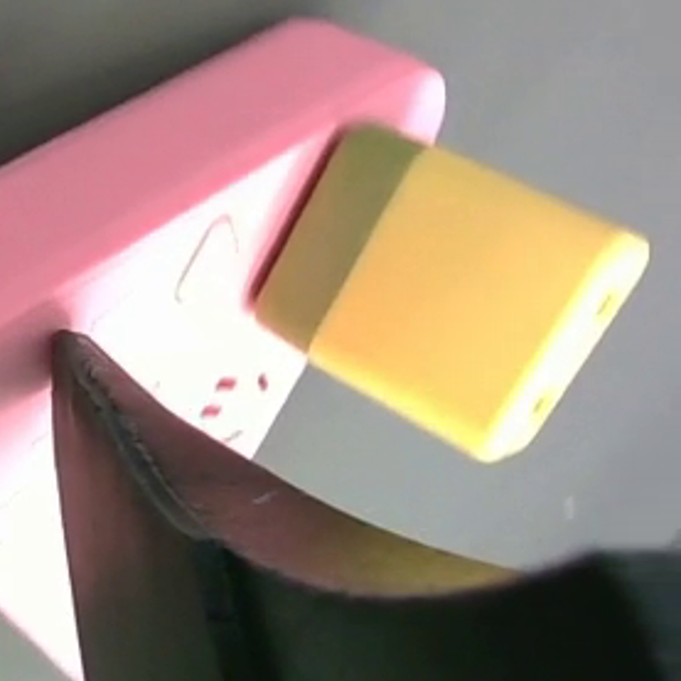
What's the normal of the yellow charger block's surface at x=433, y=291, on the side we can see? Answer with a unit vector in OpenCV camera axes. [-0.17, 0.03, -0.98]
